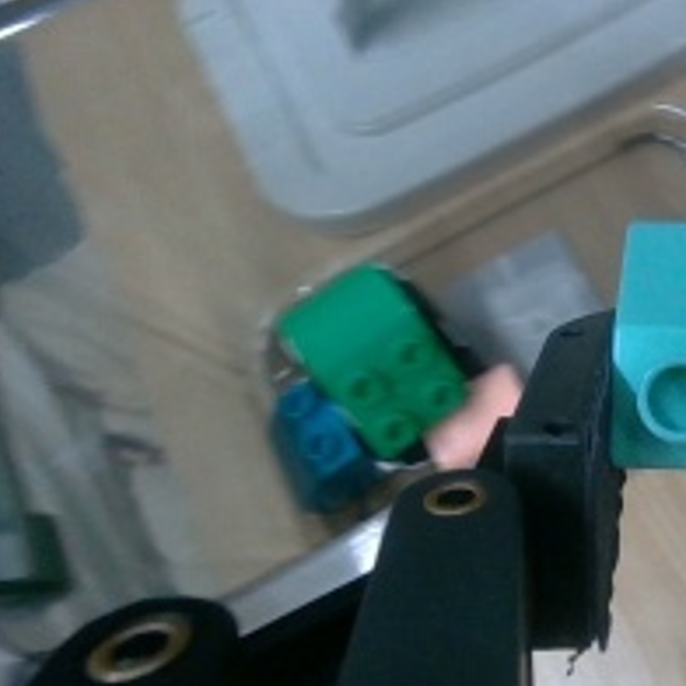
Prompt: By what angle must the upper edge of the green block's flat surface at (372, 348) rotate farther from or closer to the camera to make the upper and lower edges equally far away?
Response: 0°.

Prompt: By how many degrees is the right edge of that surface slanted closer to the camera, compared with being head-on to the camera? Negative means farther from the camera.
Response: 6

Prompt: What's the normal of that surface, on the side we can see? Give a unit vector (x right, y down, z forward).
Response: (-0.14, 0.00, -0.99)

